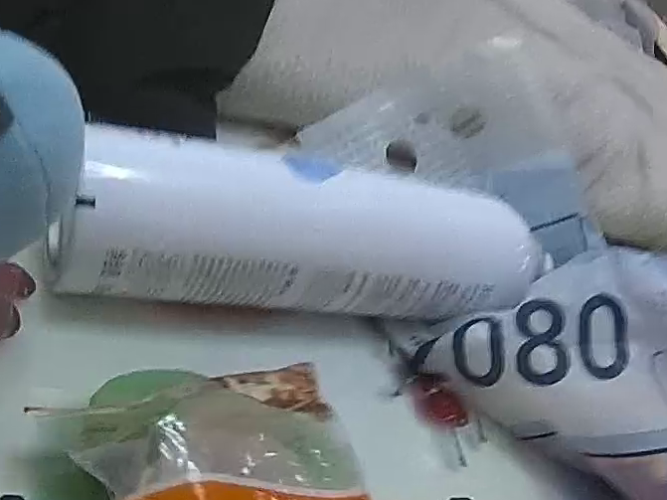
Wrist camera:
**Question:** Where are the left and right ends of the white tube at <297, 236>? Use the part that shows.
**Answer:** <50, 205> and <542, 275>

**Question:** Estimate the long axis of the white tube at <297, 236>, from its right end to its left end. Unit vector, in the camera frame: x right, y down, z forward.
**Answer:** [-0.87, -0.12, -0.49]

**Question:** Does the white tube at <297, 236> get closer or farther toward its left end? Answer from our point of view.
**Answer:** closer

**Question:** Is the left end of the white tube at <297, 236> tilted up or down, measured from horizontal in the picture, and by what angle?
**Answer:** 8 deg up

